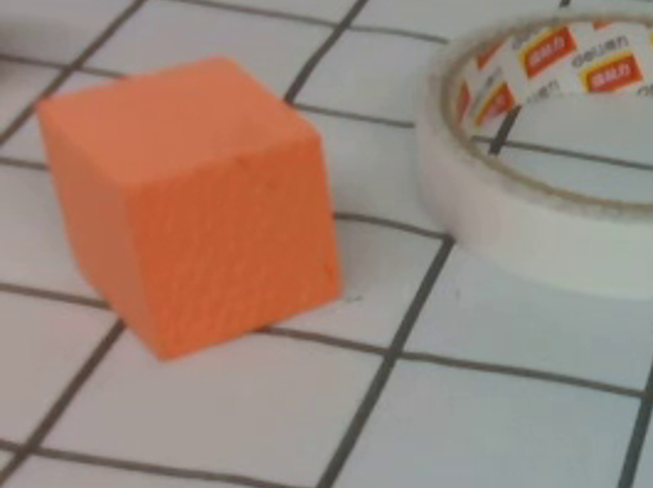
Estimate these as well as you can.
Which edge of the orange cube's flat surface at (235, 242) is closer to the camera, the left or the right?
the left edge
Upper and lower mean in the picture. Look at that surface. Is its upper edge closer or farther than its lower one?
closer
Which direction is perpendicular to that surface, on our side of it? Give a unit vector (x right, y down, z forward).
[0.49, 0.47, -0.74]
